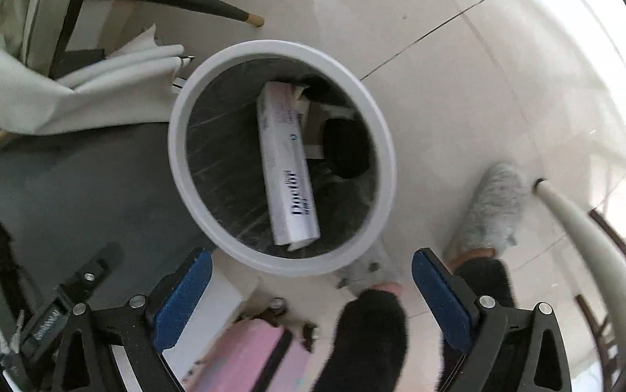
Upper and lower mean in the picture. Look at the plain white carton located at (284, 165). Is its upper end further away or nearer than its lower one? further away
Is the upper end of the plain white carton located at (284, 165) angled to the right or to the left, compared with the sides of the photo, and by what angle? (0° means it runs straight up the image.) 9 degrees to the left
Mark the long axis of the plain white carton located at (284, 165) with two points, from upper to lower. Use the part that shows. (271, 81) and (299, 249)
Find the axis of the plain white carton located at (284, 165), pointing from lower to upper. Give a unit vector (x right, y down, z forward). x=-0.19, y=-0.96, z=0.20
